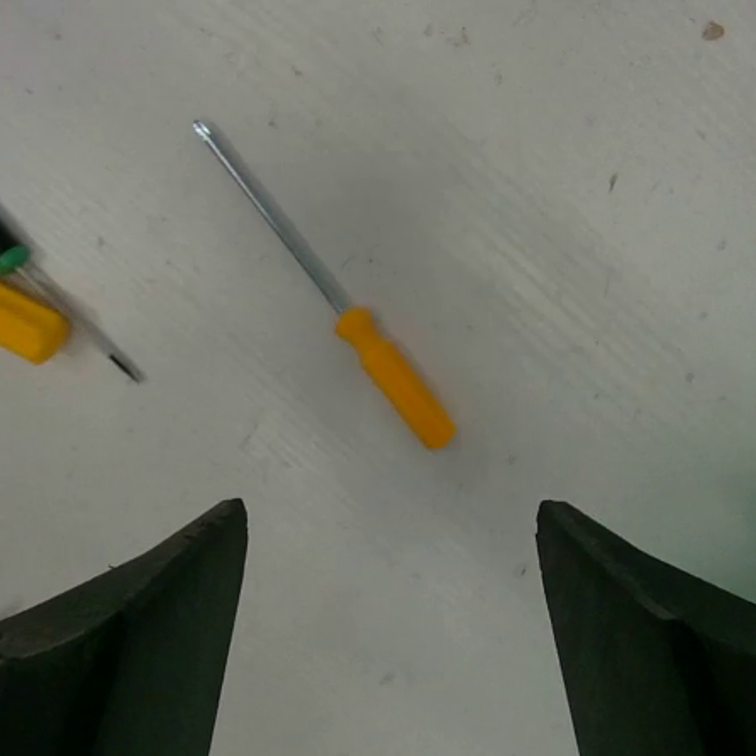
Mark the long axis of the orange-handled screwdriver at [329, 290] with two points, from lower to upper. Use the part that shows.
[446, 443] and [199, 119]
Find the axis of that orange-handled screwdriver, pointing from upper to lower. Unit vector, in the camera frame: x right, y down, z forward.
x=0.61, y=0.79, z=0.08
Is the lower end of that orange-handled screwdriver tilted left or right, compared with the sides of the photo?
right
